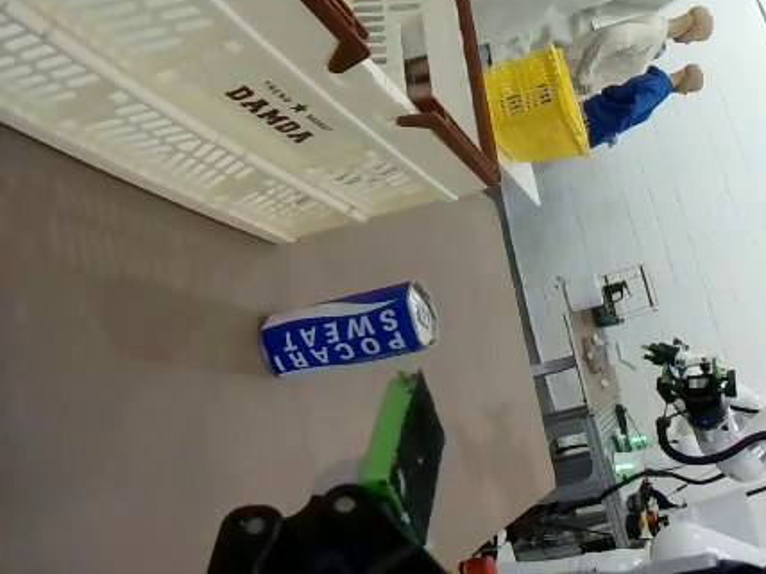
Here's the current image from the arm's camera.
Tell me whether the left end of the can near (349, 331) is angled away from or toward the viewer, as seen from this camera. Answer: Away from the viewer.
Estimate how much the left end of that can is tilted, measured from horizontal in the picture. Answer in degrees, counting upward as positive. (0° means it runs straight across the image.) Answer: -13
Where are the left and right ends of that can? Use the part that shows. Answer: (263, 350) and (435, 311)
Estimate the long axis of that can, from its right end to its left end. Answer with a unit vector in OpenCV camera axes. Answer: [-0.90, 0.23, 0.38]
